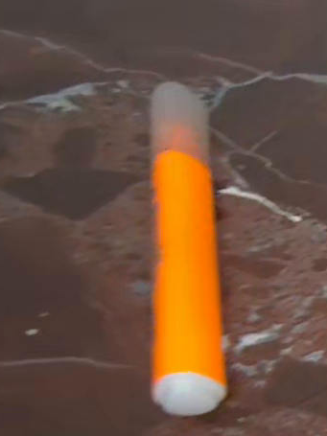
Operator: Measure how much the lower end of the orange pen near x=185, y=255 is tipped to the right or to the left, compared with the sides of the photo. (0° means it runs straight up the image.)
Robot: 2 degrees to the right.
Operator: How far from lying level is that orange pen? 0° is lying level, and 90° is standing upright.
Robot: 0 degrees.
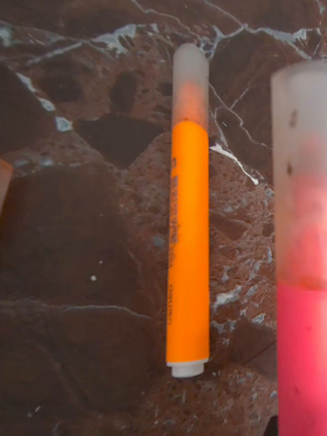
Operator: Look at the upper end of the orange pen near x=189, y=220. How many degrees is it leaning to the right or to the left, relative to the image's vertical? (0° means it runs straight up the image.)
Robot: 1 degree to the right.
